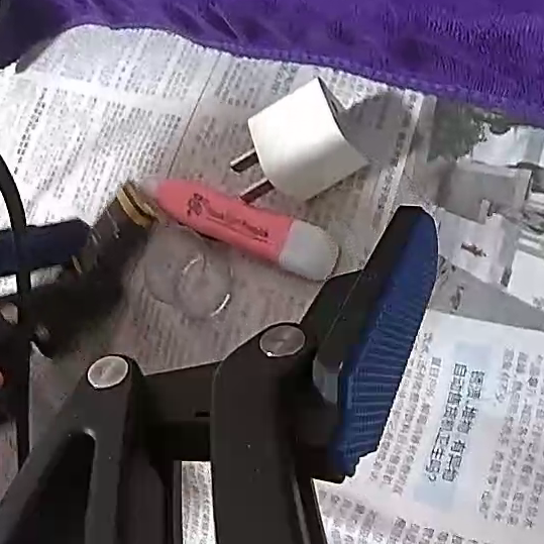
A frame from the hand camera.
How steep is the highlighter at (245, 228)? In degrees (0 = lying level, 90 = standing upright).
0°
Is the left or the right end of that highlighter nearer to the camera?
right
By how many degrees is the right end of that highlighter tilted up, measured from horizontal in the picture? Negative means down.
-23
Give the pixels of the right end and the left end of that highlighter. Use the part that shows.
(336, 265) and (156, 187)
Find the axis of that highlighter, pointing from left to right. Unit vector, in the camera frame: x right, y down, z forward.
[0.76, 0.30, -0.57]
